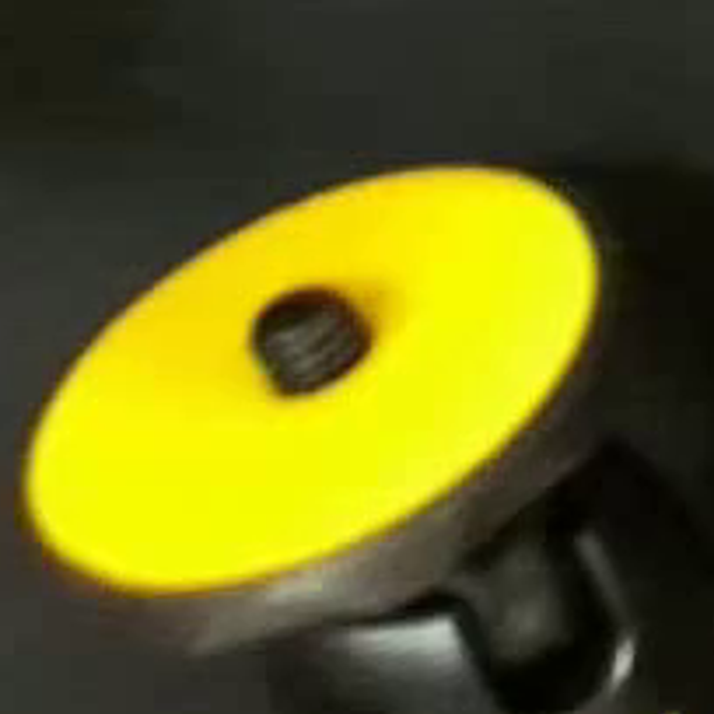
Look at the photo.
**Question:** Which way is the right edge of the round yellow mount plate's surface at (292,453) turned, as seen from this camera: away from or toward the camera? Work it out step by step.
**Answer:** Normal (right, down, forward): (-0.39, -0.64, -0.66)
Result: Toward

